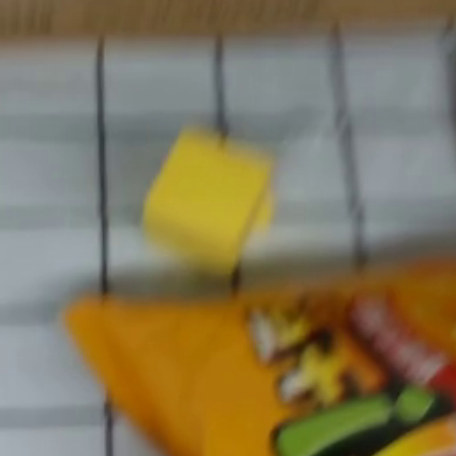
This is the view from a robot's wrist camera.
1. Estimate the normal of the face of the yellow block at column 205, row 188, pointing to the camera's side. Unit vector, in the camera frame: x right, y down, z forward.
[0.06, -0.46, -0.89]
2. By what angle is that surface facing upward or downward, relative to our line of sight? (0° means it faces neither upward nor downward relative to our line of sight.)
29° upward.
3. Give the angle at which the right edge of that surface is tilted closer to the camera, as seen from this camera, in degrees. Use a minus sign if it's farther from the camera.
-3
